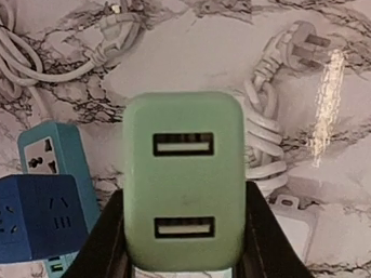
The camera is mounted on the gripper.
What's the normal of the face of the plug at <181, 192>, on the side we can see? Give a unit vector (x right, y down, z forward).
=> x=-0.03, y=0.08, z=-1.00
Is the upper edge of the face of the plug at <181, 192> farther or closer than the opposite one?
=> closer
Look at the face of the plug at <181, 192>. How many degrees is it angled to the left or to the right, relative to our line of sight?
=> to the left by 2°
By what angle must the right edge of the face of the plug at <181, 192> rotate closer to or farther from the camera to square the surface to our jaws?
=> turn it farther from the camera by 4°
